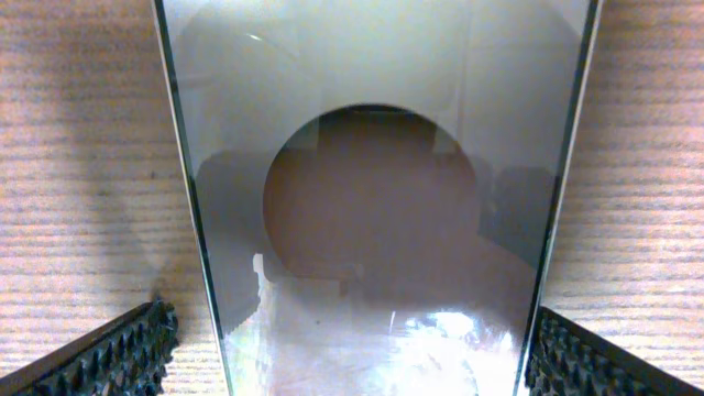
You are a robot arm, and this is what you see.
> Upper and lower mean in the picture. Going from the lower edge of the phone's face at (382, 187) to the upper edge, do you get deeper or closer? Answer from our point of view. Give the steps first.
Normal (right, down, forward): (-0.02, 0.35, -0.94)
Result: Closer
